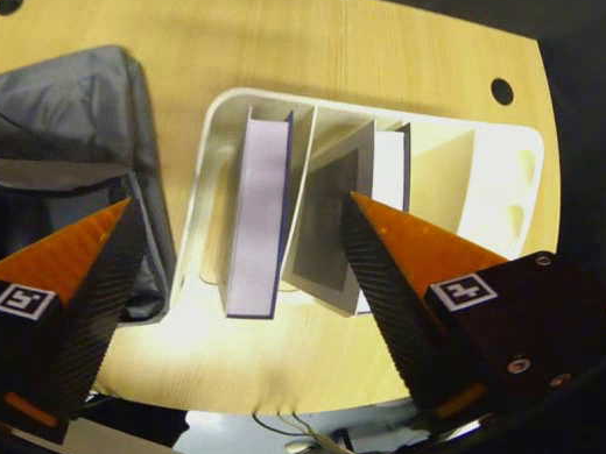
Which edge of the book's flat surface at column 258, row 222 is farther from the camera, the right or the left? Right.
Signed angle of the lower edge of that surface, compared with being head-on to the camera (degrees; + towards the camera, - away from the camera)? 0
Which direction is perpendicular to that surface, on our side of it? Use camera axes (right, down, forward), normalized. x=0.27, y=0.02, z=-0.96
